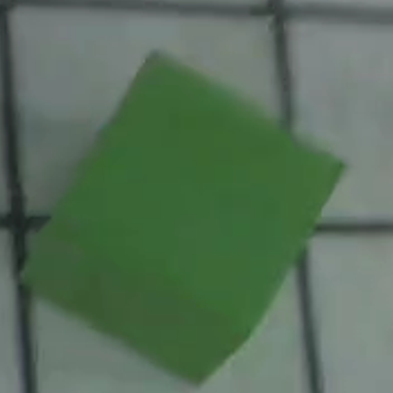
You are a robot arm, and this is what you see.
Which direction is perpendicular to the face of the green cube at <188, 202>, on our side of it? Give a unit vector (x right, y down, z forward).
(0.24, -0.40, -0.89)
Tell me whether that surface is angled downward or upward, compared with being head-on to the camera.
up
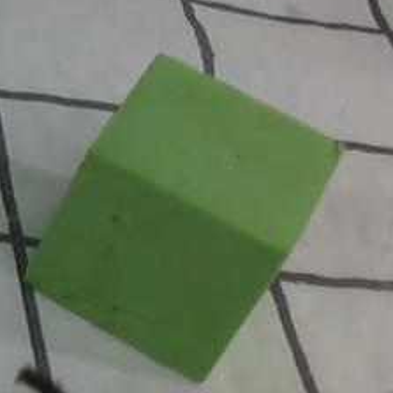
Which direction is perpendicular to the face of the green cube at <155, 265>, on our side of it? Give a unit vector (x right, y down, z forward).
(-0.31, 0.54, -0.78)
